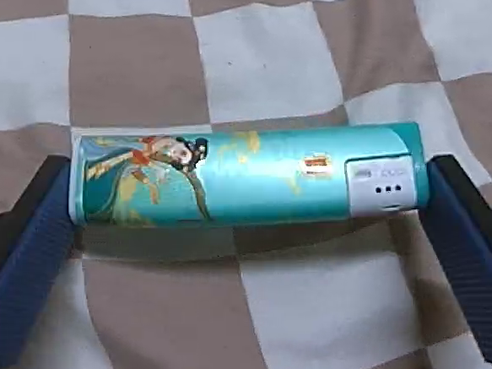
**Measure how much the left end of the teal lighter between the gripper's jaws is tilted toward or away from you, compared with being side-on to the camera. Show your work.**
Ends: left [69, 182]; right [426, 163]
Axis, right to left (right, down, forward): (-1.00, 0.05, -0.03)
Result: Toward me by 2 deg

